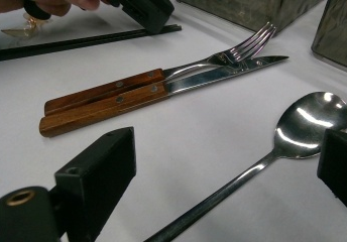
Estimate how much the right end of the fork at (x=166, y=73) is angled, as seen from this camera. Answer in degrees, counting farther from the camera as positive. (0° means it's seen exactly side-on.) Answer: 6
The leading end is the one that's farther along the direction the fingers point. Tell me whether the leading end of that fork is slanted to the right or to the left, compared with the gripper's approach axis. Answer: Right.
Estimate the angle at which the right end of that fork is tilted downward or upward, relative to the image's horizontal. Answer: Up by 16 degrees.
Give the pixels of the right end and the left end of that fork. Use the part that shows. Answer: (x=278, y=42) and (x=42, y=109)
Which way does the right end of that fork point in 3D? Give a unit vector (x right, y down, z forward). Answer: x=0.95, y=-0.31, z=0.05
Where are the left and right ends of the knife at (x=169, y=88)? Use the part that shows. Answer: (x=38, y=128) and (x=287, y=54)
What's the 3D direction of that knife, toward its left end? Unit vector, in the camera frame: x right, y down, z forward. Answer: x=-0.95, y=0.31, z=-0.03
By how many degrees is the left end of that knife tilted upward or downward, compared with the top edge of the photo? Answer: Down by 17 degrees.
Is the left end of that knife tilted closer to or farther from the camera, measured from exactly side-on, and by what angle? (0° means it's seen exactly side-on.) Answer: Closer by 5 degrees.
